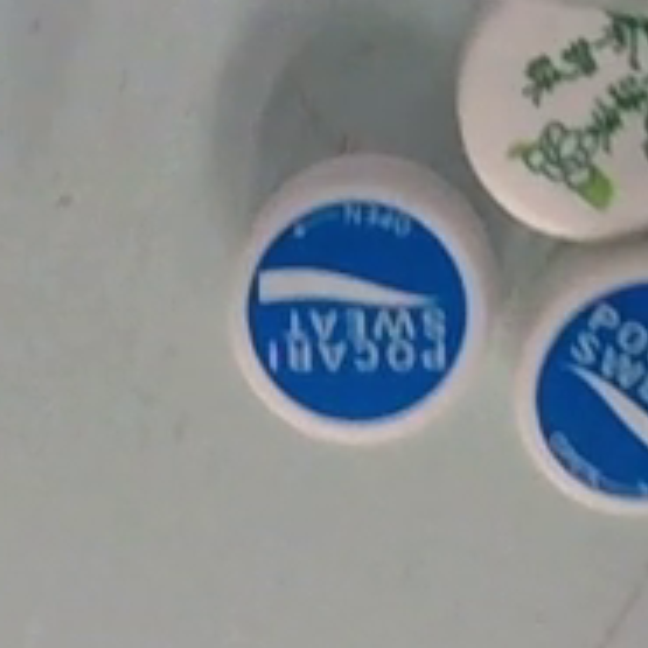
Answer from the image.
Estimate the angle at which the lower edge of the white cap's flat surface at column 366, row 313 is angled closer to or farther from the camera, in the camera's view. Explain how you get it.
Normal (right, down, forward): (-0.10, 0.18, -0.98)
Result: farther by 10 degrees
